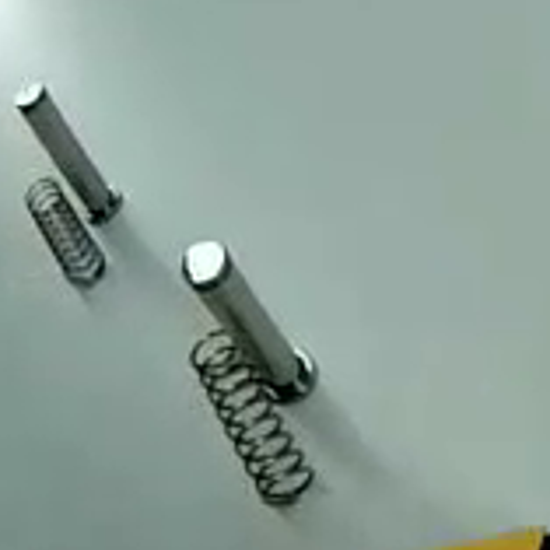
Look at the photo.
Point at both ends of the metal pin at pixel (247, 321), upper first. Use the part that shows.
(190, 247) and (307, 393)
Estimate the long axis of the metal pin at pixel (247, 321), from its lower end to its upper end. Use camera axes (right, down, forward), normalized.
x=-0.35, y=-0.53, z=-0.77
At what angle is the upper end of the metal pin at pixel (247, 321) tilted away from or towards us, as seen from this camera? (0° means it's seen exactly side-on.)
Towards by 53 deg
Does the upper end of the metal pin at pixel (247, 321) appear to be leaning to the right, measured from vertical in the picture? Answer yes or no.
No
